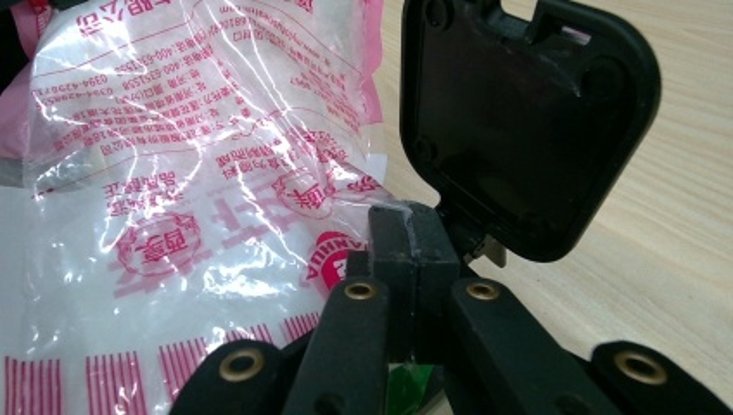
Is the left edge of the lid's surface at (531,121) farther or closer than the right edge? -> Farther
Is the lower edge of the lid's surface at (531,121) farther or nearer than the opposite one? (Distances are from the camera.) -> Farther
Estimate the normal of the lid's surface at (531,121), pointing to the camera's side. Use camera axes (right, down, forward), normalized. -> [-0.81, 0.46, -0.36]
